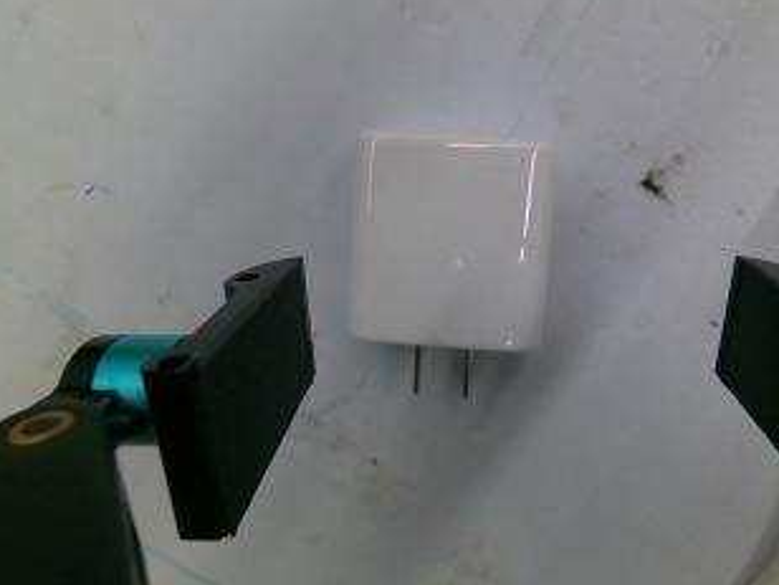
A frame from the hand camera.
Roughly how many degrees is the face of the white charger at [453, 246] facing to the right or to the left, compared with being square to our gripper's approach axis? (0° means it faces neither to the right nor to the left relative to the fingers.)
2° to the left
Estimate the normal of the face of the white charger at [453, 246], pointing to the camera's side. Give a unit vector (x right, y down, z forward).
x=-0.18, y=0.09, z=-0.98
